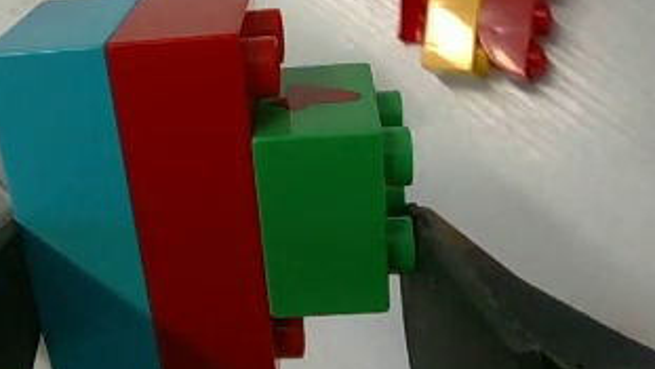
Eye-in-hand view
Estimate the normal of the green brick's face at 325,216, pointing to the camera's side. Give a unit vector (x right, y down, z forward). (0.03, 0.44, -0.90)
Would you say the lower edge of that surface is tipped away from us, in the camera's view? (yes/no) Yes
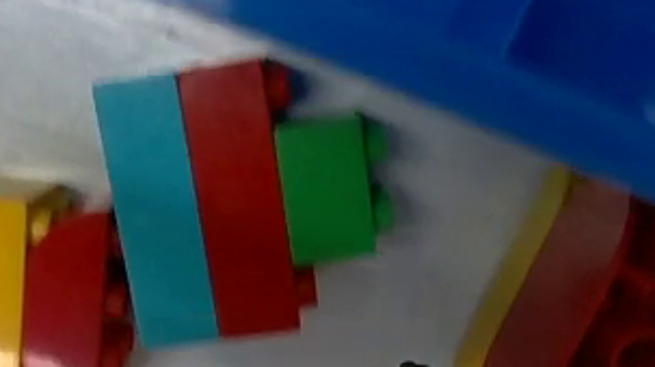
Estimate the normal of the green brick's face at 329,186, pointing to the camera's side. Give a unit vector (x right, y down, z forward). (0.09, 0.13, -0.99)
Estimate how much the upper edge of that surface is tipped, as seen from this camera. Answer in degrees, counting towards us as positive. 8
